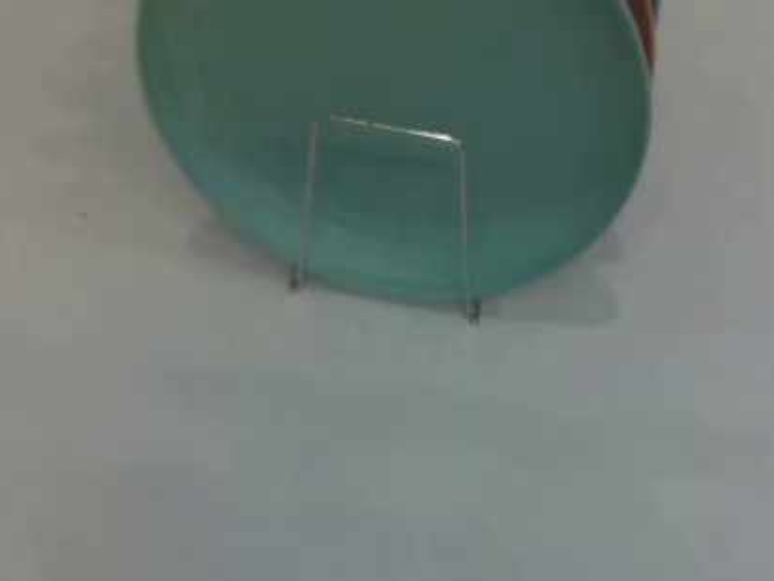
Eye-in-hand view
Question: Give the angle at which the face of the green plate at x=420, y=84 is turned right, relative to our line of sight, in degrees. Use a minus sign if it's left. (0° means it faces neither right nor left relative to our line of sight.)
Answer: -11

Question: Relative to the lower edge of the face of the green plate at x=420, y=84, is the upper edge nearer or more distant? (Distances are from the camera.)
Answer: Nearer

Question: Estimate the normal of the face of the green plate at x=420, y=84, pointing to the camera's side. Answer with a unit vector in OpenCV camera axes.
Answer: [-0.18, 0.59, -0.78]

